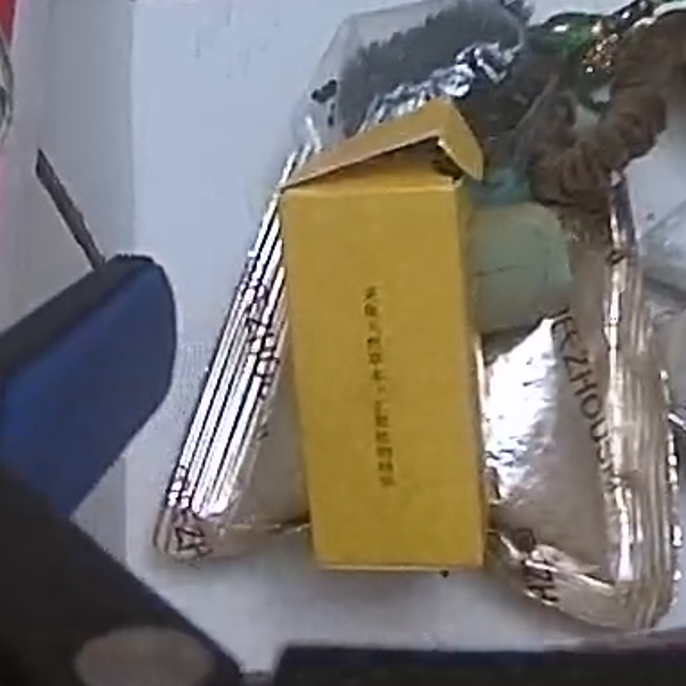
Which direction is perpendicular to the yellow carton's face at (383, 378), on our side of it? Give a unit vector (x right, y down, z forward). [-0.16, 0.25, -0.95]
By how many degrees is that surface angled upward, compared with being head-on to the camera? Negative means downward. -16
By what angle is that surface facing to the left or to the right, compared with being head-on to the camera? 8° left
